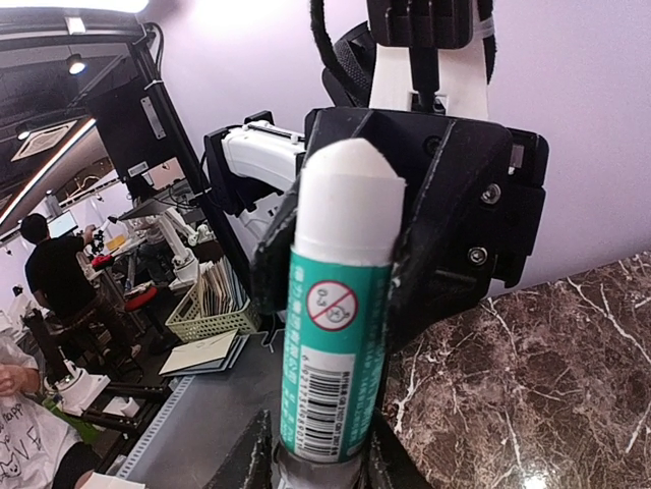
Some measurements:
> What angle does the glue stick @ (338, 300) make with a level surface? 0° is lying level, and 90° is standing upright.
60°
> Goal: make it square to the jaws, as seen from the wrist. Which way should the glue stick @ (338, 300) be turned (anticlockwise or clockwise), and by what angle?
Turn it 5° anticlockwise
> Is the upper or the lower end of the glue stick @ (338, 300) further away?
The lower end
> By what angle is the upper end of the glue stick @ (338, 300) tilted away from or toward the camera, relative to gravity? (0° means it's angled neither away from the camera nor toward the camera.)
8° away from the camera
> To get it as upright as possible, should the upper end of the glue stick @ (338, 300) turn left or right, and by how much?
Turn it 29° left
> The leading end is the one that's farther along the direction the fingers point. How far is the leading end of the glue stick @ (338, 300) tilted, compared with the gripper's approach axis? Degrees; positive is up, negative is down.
74
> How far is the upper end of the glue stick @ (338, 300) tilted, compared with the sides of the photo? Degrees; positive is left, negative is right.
-6
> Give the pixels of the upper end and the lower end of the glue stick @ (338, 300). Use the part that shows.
(353, 138) and (319, 462)
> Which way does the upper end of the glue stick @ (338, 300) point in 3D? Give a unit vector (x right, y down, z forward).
x=0.09, y=-0.98, z=-0.16
